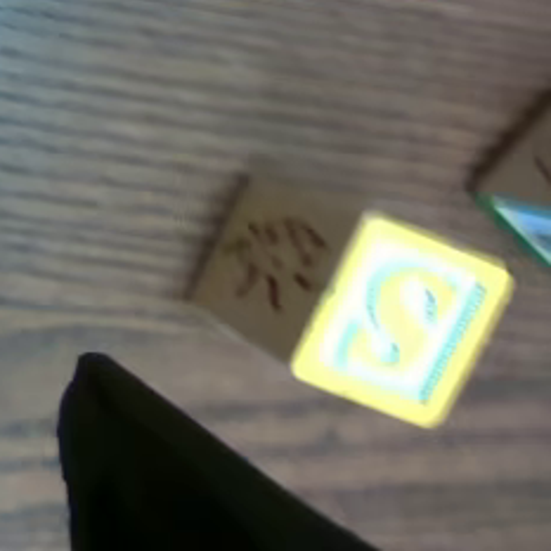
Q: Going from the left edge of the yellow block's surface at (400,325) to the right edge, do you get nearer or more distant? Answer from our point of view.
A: More distant
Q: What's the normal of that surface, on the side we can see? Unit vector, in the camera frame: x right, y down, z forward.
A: x=0.58, y=0.31, z=-0.76
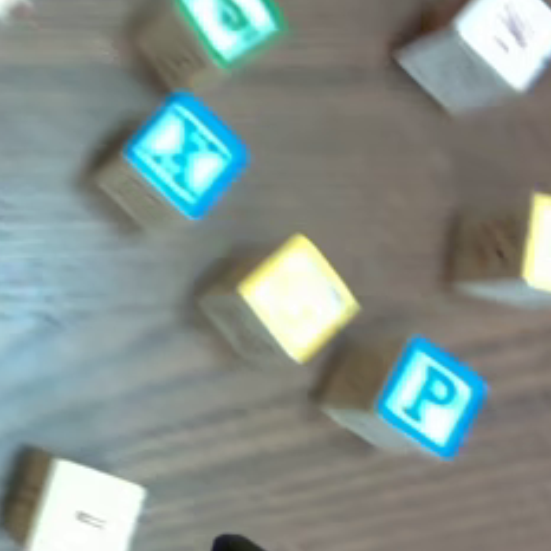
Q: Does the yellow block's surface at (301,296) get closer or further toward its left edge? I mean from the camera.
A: Closer
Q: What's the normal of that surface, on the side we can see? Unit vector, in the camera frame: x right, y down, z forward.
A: x=0.54, y=-0.07, z=-0.84
